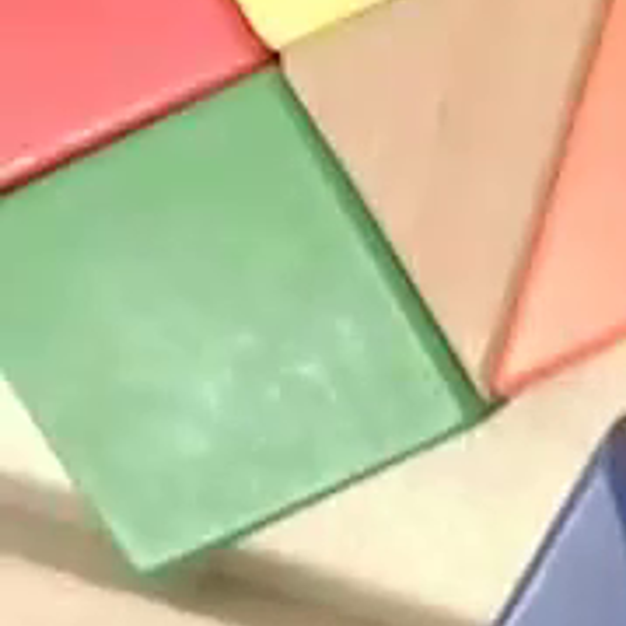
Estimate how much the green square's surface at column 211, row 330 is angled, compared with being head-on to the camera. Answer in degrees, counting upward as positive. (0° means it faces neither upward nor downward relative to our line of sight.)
-15
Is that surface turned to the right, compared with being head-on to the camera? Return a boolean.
false
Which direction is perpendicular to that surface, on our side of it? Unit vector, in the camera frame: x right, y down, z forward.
[-0.44, 0.21, -0.87]
